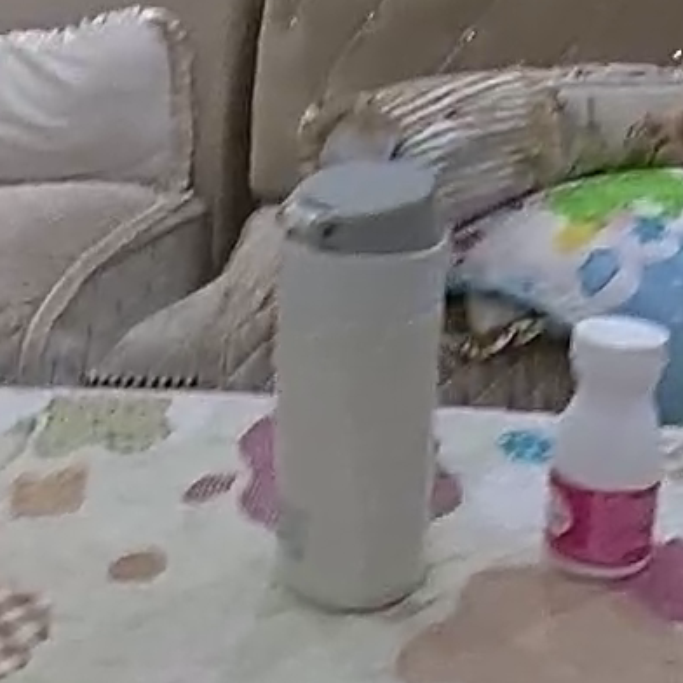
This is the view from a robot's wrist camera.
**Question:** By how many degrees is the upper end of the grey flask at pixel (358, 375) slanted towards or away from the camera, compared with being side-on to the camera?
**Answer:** 24° towards

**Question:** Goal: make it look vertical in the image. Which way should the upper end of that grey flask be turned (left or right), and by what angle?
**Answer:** Turn it 2° left

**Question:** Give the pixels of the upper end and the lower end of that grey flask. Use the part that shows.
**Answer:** (369, 138) and (353, 614)

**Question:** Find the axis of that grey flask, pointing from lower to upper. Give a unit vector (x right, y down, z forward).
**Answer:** [0.02, -0.93, -0.36]

